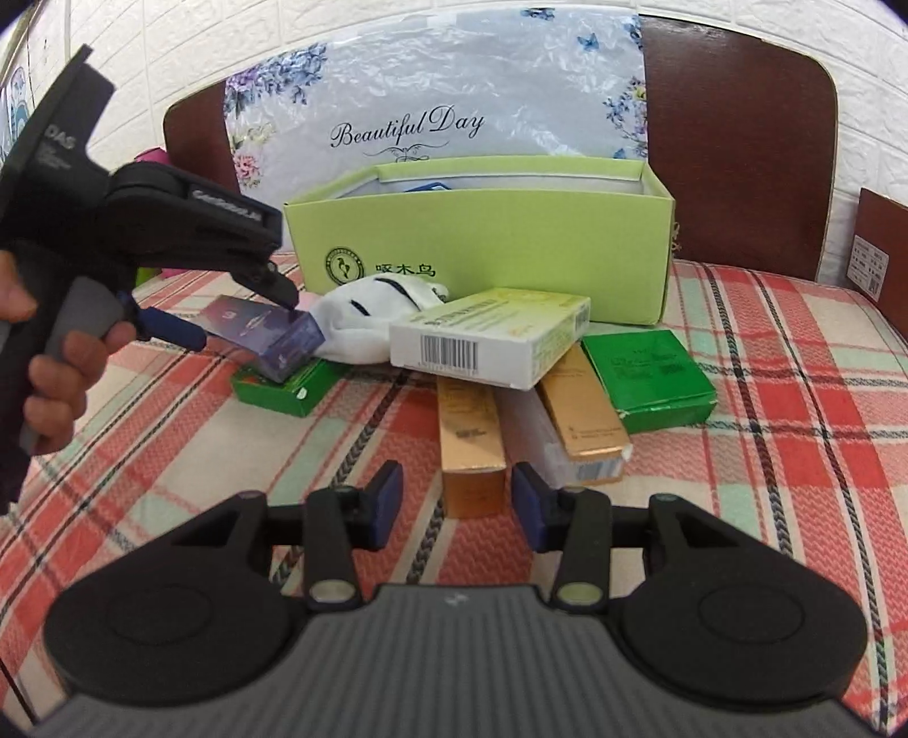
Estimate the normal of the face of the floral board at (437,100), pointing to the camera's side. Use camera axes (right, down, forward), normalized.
x=-0.29, y=0.54, z=-0.79

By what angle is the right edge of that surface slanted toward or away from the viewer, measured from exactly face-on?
19° toward

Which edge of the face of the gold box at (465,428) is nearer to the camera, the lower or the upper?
lower

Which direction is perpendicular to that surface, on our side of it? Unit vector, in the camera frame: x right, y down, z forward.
x=-0.03, y=-0.80, z=-0.61

